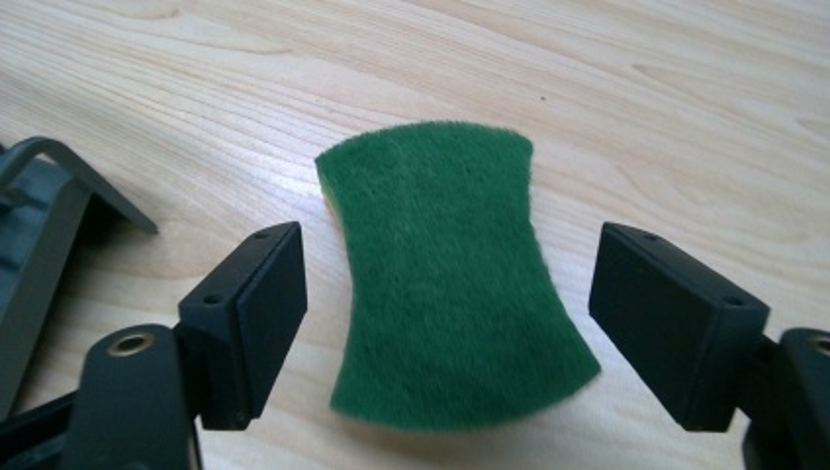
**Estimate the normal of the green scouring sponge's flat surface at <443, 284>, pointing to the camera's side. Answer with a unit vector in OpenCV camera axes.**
(0.03, -0.40, -0.92)

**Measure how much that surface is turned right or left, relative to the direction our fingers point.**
right by 1 degree

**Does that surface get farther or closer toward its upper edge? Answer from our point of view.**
farther

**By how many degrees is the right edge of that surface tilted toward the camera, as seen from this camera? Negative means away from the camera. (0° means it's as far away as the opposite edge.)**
-5

